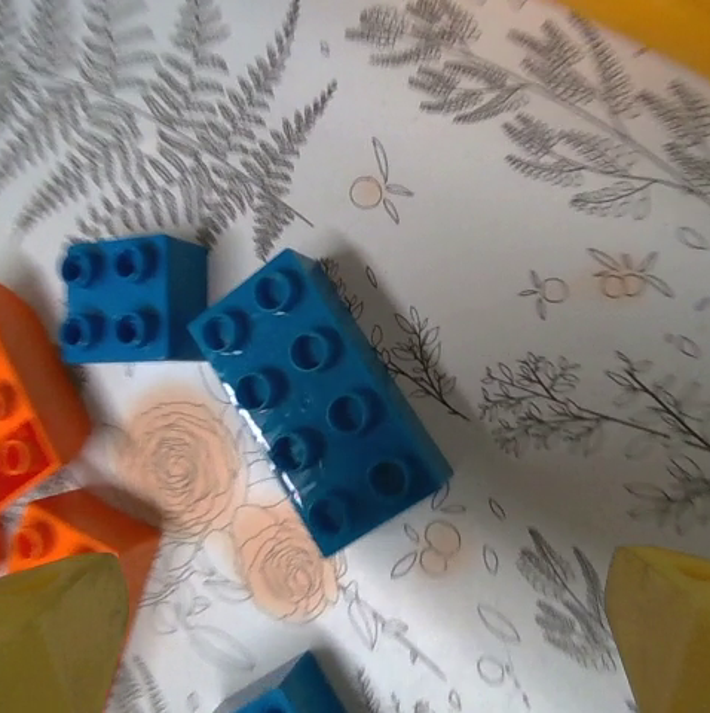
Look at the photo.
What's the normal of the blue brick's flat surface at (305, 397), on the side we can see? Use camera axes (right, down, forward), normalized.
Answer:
(-0.26, -0.06, -0.96)
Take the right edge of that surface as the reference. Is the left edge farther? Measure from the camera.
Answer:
Yes
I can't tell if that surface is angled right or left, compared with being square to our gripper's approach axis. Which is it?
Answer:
Left
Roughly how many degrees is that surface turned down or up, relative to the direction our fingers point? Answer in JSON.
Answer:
{"direction": "up", "degrees": 29}
